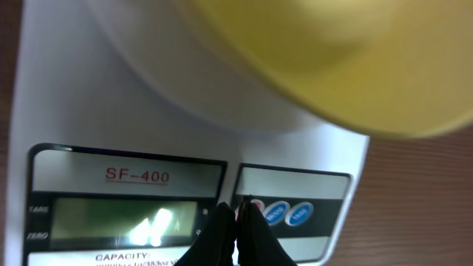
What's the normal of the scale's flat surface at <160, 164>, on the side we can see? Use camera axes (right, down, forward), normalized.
(0.33, 0.26, -0.91)
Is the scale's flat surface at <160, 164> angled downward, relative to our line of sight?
yes
